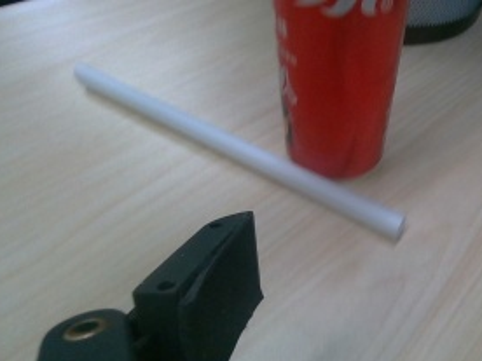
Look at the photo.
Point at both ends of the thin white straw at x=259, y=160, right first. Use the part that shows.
x=402, y=230 and x=74, y=69

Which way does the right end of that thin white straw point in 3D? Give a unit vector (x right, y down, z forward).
x=0.76, y=0.40, z=-0.52

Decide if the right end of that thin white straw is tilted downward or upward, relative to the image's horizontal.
downward

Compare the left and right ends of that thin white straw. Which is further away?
the left end

